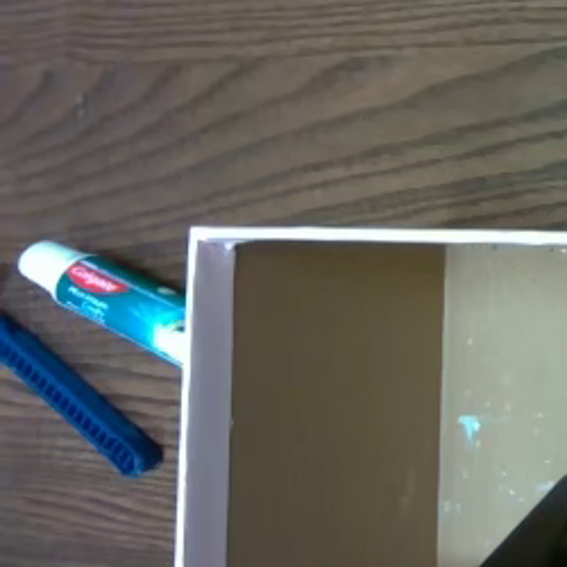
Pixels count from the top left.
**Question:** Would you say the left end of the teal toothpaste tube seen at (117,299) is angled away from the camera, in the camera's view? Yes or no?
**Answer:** Yes.

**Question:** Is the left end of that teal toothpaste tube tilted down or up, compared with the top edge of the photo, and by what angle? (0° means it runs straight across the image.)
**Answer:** 28° up.

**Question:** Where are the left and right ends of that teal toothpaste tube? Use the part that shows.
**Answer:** (25,251) and (198,342)

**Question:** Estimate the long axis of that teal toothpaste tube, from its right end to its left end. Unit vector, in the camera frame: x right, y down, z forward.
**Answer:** [-0.71, -0.42, 0.56]

